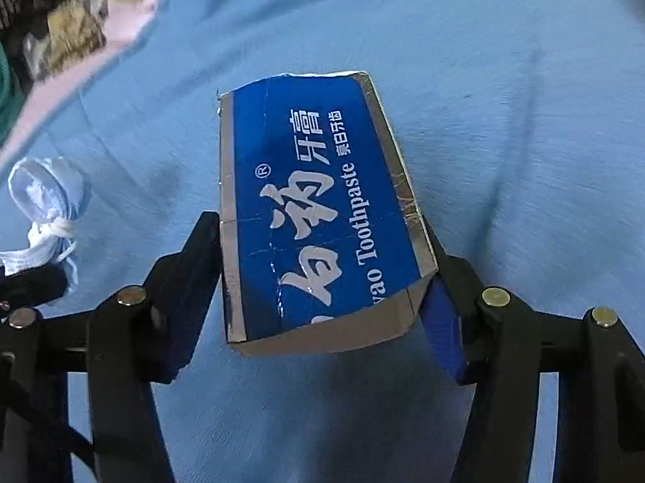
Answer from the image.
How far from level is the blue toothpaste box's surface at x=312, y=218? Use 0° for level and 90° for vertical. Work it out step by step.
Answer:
Normal (right, down, forward): [-0.05, -0.36, -0.93]
Up: [-0.23, -0.50, -0.83]
Result: 15°
